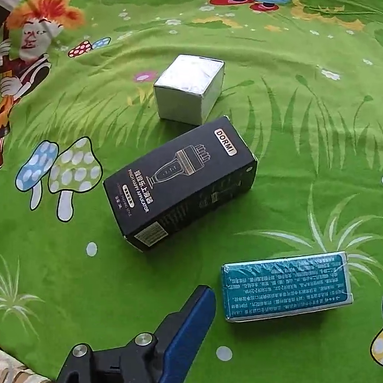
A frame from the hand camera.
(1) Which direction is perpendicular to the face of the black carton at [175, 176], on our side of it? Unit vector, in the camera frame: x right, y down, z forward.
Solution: (-0.14, -0.38, -0.91)
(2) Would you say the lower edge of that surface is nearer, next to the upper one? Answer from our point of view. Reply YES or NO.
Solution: YES
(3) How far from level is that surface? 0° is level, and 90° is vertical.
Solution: 1°.
